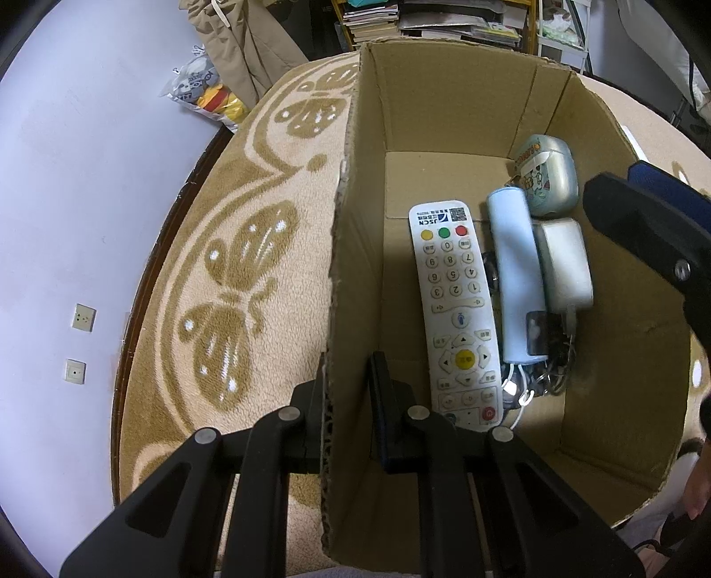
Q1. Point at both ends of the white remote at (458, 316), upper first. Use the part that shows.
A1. (434, 200) and (469, 433)

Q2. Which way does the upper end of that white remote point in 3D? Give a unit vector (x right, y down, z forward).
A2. x=-0.07, y=-0.95, z=0.30

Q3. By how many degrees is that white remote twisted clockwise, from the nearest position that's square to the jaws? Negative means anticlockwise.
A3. -5

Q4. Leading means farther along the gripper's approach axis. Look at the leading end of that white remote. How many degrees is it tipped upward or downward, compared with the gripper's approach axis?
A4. Up by 57 degrees.

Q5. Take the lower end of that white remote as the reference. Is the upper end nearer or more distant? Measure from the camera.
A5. More distant.

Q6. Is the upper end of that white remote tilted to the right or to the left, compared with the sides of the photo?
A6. Left.

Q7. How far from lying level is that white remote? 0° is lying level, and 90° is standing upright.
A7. 3 degrees.

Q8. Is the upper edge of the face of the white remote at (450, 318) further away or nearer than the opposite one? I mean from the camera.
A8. Further away.

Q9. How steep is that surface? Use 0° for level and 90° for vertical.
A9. 3 degrees.

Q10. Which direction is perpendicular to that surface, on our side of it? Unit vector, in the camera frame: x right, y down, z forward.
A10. x=-0.28, y=-0.27, z=-0.92

